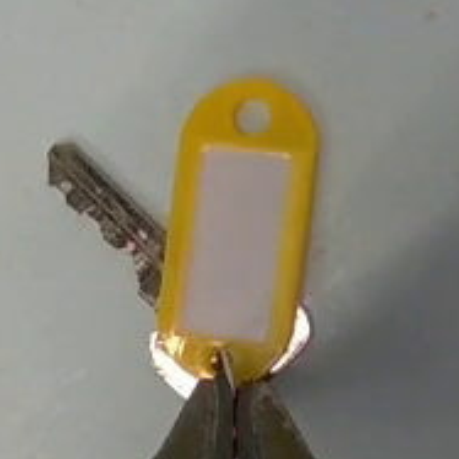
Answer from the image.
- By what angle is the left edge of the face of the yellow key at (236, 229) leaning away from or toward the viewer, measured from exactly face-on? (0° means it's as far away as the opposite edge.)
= 10° away from the viewer
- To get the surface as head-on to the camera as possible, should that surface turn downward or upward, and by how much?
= turn it 5° downward
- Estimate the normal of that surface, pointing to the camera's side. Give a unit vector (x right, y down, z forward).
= [-0.17, -0.09, -0.98]
